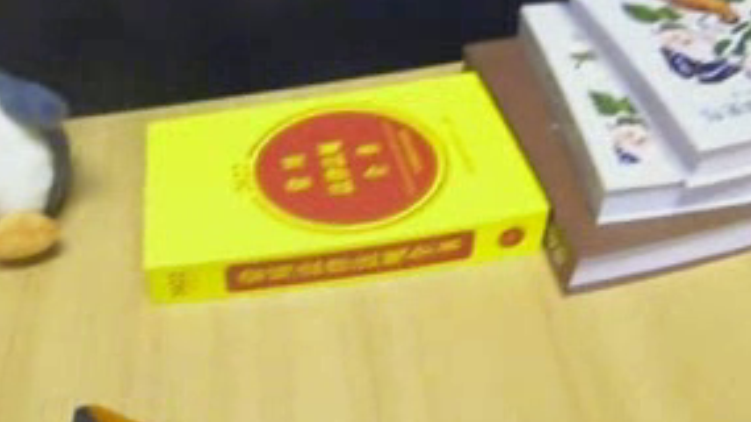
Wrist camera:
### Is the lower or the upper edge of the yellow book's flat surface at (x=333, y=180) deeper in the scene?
the upper edge

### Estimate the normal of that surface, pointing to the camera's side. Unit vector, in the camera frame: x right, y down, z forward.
(0.01, -0.73, -0.68)

